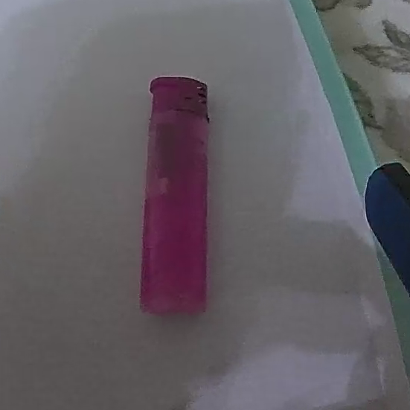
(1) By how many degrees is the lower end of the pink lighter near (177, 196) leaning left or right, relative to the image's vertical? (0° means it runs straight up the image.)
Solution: 1 degree left
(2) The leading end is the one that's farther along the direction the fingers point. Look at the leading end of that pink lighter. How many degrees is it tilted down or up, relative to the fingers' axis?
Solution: 39 degrees up
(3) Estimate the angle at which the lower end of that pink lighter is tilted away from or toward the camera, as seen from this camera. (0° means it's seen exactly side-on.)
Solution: 16 degrees toward
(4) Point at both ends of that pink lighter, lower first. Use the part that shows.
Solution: (175, 316) and (178, 76)
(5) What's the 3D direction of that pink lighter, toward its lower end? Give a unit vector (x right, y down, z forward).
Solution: [0.02, 0.97, -0.25]
